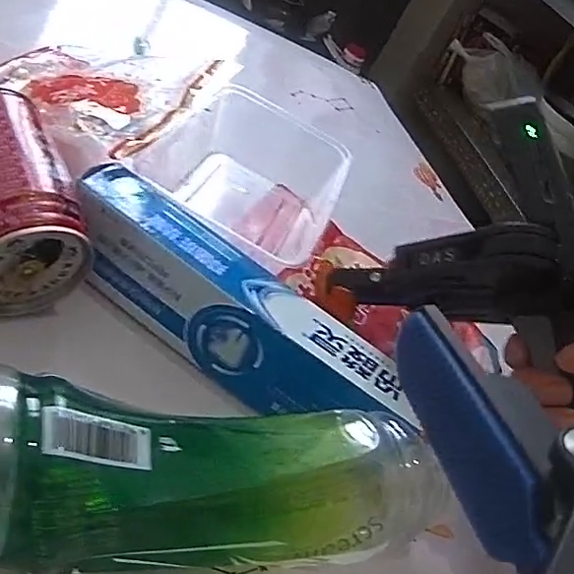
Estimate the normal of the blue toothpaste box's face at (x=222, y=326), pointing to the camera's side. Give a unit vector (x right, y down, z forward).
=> (-0.23, 0.41, -0.88)
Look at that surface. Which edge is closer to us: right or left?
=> The right edge
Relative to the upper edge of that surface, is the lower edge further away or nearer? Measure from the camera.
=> Further away
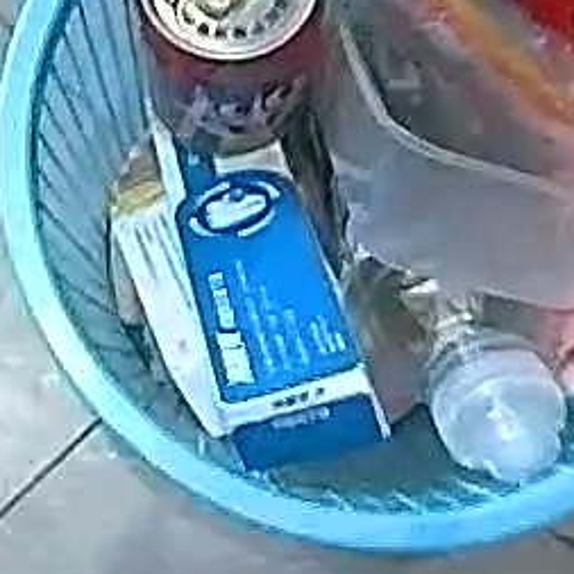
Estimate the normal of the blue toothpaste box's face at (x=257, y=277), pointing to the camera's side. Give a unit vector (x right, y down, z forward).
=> (-0.24, -0.26, -0.94)
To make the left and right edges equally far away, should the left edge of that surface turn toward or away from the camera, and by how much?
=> Turn it 16 degrees toward the camera
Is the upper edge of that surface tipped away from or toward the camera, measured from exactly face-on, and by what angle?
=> 16 degrees away from the camera
